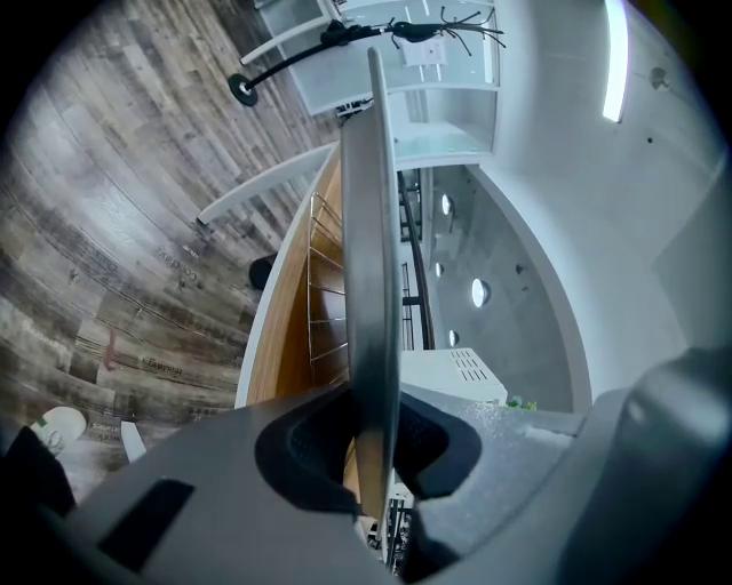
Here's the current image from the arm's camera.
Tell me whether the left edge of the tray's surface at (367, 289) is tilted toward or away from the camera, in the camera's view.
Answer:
away
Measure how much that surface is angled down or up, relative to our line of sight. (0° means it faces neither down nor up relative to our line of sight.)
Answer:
down by 6 deg
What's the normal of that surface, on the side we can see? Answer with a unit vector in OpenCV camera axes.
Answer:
[-0.18, 0.12, -0.97]
